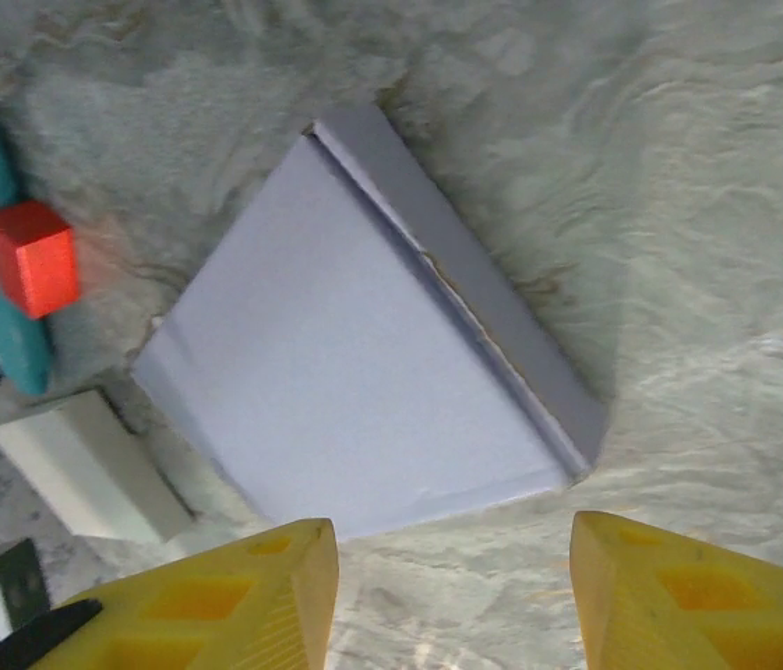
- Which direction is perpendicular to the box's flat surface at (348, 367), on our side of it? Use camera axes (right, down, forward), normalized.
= x=-0.55, y=0.48, z=-0.68
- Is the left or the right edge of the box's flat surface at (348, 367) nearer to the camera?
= right
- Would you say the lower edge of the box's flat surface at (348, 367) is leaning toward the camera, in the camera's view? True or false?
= false
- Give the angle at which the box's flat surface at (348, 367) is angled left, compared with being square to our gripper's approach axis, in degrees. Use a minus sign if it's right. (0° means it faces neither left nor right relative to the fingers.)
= 29
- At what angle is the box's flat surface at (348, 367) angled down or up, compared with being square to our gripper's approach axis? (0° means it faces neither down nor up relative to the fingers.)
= down by 8 deg
